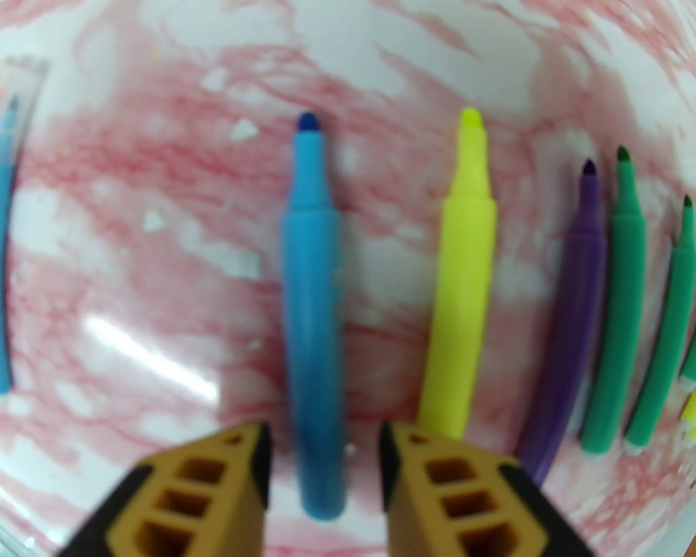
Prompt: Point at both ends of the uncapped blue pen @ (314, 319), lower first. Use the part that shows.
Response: (323, 520) and (308, 112)

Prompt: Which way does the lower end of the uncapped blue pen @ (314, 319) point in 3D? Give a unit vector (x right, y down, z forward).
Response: (0.03, 1.00, 0.07)

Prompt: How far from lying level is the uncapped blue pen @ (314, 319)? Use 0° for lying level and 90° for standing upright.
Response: 4 deg

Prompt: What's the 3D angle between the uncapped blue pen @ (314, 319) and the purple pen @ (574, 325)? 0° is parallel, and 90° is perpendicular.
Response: 10 deg

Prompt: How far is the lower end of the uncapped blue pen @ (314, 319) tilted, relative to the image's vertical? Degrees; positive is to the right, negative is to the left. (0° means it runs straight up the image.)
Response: 2

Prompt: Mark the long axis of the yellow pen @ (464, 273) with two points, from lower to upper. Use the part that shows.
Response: (435, 436) and (471, 108)

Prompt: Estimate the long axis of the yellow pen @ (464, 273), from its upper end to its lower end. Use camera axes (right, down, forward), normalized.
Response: (-0.10, 0.99, 0.07)

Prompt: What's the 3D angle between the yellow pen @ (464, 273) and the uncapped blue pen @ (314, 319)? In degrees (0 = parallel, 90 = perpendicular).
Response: 7 deg

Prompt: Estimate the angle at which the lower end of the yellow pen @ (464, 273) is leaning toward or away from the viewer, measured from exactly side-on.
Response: 2 deg away from the viewer

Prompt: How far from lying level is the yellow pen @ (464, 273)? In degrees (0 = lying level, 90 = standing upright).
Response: 3 deg

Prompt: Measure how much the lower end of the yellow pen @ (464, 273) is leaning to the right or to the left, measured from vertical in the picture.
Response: 6 deg to the left

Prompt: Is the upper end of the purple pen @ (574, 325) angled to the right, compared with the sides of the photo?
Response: yes

